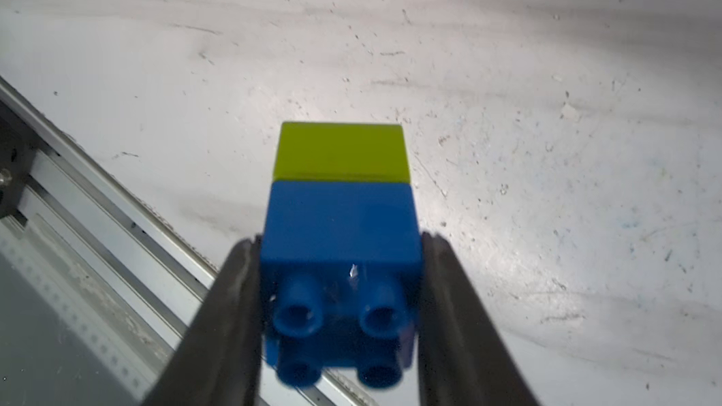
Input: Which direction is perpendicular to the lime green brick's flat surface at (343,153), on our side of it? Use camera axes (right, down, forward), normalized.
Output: (0.03, -0.68, -0.73)
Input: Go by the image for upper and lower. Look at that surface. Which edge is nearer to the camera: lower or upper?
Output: Lower.
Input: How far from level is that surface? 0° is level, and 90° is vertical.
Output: 65 degrees.
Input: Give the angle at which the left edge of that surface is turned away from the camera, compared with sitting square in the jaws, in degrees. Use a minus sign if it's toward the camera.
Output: 0
